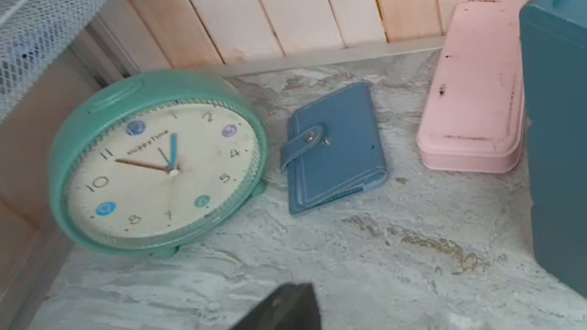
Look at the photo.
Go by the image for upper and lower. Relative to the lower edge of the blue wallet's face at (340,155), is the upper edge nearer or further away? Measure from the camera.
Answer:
further away
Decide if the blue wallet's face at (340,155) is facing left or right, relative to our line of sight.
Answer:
left
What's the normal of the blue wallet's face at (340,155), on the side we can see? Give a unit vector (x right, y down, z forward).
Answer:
(-0.45, -0.54, -0.71)
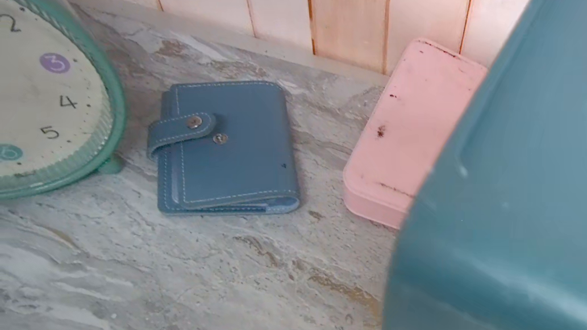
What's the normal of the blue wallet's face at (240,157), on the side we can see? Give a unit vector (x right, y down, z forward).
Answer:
(-0.19, -0.65, -0.74)
